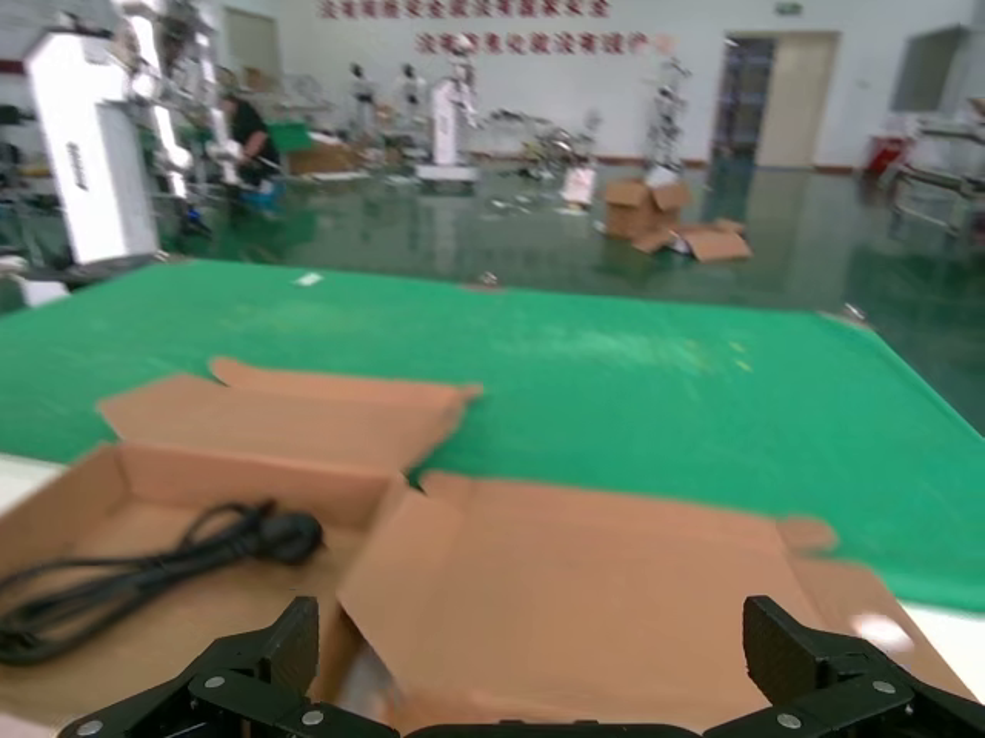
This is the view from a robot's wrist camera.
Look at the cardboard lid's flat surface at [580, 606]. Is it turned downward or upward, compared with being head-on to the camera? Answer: up
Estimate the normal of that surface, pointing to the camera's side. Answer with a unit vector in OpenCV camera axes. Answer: x=0.04, y=-0.95, z=-0.31
